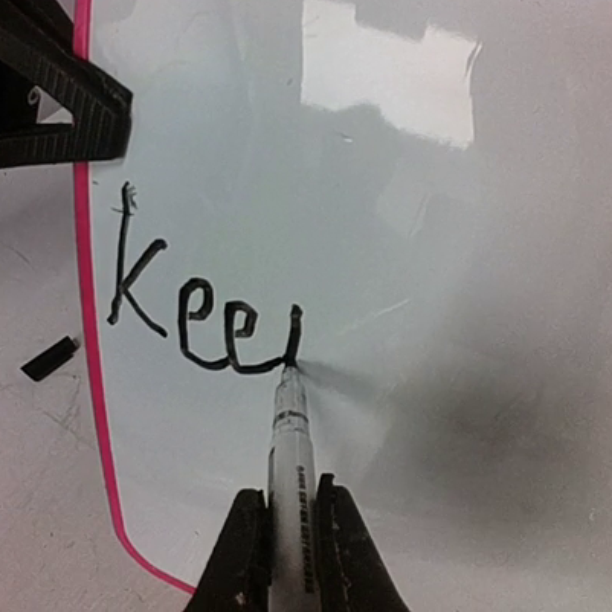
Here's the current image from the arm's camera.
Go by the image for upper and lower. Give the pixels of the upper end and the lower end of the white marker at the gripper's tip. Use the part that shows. (290, 365) and (296, 611)
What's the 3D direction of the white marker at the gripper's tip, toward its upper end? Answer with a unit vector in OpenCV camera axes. x=-0.04, y=-0.37, z=0.93
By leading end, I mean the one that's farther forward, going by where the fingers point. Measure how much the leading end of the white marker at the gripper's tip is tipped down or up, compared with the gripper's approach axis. down by 11 degrees
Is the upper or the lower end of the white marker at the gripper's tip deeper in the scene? upper
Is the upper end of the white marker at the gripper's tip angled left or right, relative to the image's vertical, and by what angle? left by 2 degrees
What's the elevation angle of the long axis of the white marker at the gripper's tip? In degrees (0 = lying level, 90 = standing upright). 30 degrees
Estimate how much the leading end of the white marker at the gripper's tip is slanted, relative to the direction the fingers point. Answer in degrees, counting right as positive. 0
